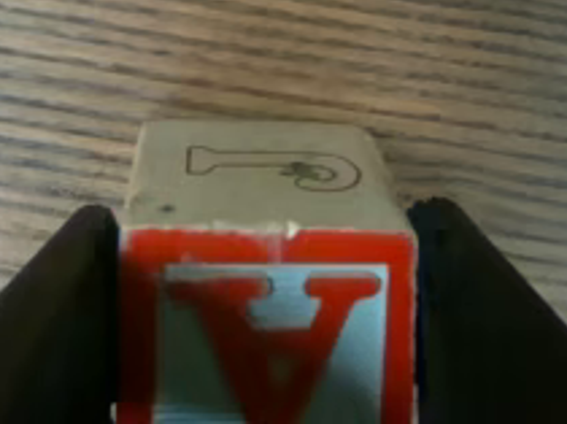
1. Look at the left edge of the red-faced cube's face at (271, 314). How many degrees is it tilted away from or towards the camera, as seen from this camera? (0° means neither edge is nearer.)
3° towards
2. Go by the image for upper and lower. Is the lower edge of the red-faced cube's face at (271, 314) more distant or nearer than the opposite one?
more distant
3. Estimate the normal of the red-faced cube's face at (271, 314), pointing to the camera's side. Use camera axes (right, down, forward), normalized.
[0.06, 0.37, -0.93]
